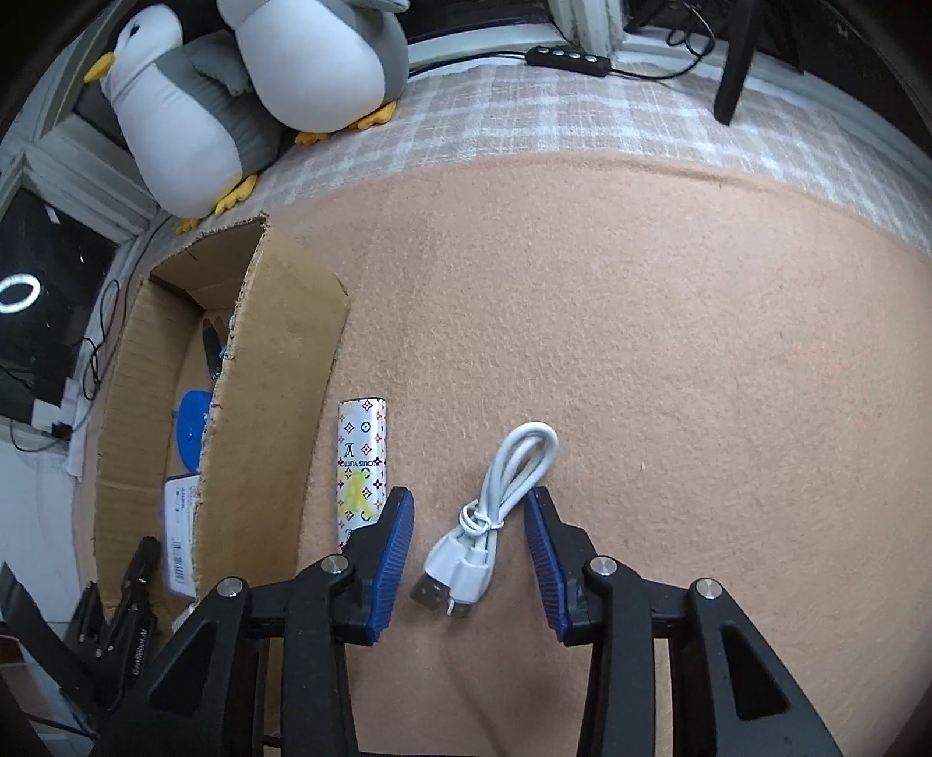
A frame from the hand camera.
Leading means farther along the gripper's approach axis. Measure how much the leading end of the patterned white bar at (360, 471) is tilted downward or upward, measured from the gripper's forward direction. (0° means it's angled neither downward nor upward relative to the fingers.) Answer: Up by 63°
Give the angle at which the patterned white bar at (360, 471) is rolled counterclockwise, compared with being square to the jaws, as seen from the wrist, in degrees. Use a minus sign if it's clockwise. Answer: -4
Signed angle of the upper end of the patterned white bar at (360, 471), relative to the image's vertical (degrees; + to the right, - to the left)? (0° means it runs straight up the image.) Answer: 5
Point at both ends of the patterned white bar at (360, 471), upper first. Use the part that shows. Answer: (367, 396) and (355, 547)
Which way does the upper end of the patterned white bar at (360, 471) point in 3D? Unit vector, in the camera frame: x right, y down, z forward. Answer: [0.06, -0.96, 0.28]
